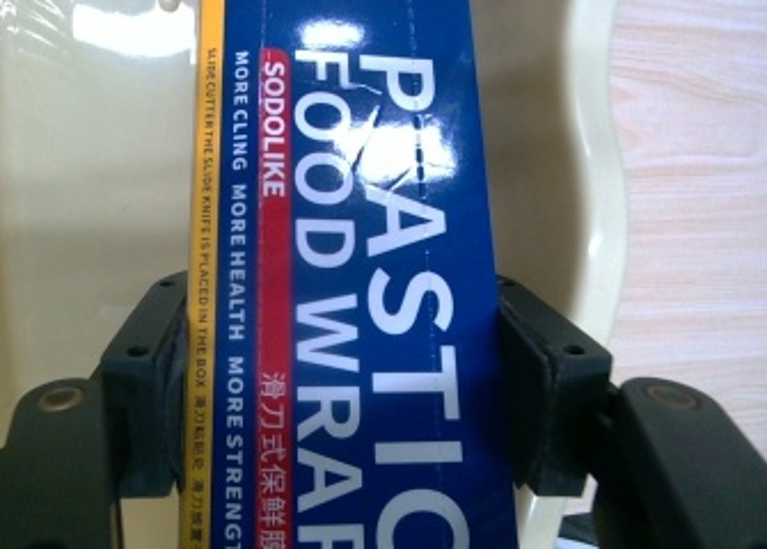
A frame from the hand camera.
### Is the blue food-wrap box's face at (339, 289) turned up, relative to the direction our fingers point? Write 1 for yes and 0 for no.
1

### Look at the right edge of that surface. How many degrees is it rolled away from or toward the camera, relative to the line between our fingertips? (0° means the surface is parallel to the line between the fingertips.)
Away from the camera by 4°

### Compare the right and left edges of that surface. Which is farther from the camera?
The right edge

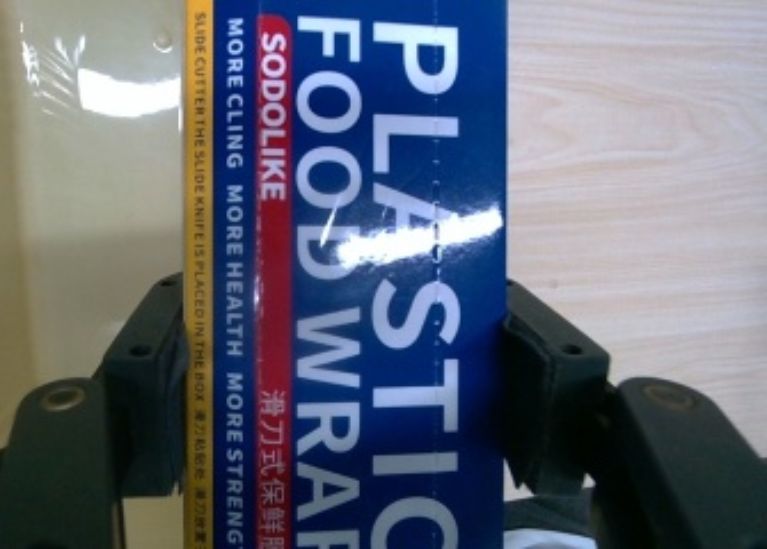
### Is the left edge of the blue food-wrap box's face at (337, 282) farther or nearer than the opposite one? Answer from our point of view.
Nearer

